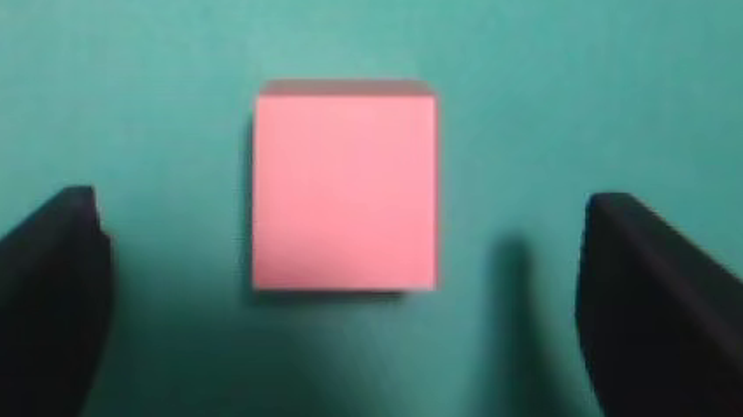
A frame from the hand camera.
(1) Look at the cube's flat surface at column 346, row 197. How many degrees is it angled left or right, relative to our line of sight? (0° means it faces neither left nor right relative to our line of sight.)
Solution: 0 degrees
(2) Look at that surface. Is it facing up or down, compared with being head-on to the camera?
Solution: down
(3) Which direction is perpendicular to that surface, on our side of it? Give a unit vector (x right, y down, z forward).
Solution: (0.02, 0.21, -0.98)
